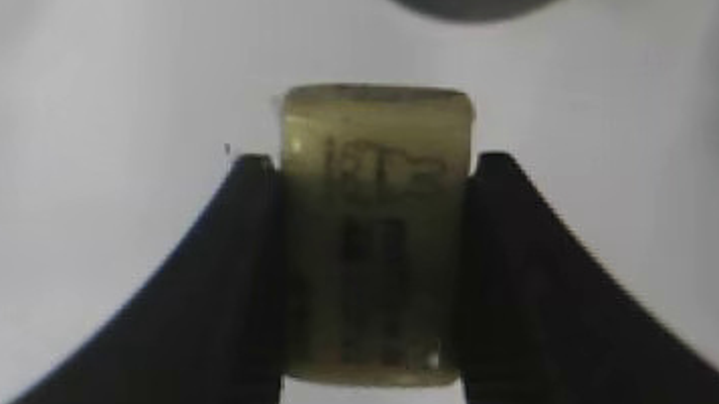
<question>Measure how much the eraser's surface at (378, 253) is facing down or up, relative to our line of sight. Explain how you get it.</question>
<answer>Normal (right, down, forward): x=-0.06, y=0.41, z=-0.91
Result: down by 27°</answer>
